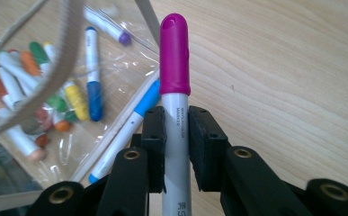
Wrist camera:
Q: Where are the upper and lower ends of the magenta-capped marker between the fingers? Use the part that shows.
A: (174,13) and (175,95)
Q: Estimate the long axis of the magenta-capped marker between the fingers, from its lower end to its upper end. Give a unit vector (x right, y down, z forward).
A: x=-0.02, y=-0.99, z=0.14
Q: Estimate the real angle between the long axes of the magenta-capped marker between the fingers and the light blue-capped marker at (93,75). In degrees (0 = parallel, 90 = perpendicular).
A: 16°
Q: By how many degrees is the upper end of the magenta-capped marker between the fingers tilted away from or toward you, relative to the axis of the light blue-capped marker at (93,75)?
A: Toward by 11°
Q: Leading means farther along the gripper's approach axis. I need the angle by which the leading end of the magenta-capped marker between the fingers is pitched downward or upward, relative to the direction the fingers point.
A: Up by 64°
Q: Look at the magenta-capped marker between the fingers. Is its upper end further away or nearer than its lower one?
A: Further away
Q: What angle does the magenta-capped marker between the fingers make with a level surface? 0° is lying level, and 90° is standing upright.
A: 9°
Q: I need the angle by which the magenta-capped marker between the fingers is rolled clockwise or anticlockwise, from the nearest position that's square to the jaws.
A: Anticlockwise by 1°
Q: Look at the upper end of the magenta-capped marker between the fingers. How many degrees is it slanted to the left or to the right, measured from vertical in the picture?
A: Left by 1°
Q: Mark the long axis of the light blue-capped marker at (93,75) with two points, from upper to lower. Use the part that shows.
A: (90,26) and (96,121)
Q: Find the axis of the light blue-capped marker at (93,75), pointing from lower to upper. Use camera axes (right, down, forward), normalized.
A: x=-0.20, y=-0.92, z=0.33
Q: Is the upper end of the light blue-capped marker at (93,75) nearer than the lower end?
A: No
